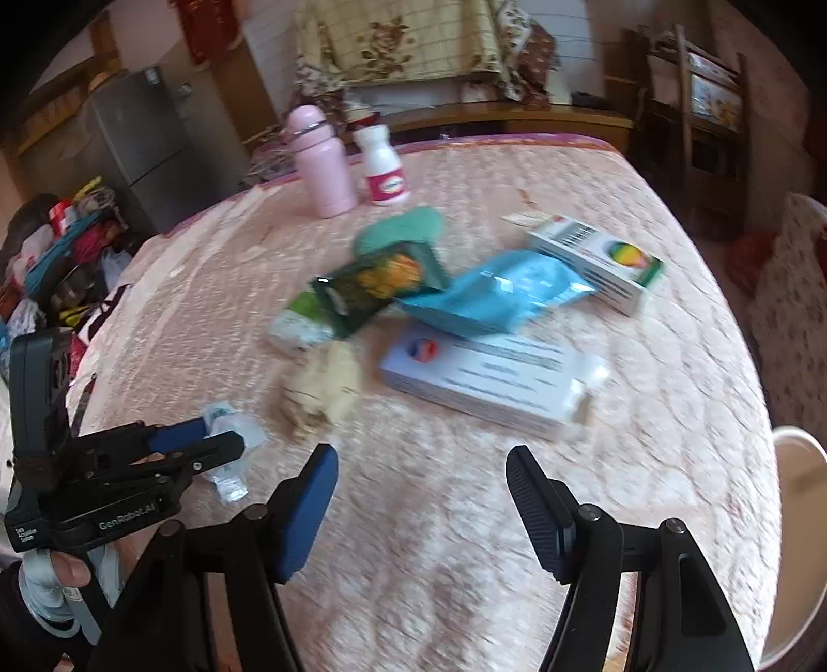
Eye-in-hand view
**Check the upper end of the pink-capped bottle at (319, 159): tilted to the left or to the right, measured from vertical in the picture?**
Left

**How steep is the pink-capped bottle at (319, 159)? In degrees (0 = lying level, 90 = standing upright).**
85°

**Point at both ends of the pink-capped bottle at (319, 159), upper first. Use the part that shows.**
(302, 105) and (338, 214)

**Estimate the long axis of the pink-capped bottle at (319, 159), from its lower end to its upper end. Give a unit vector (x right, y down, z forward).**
[-0.20, -0.72, -0.67]

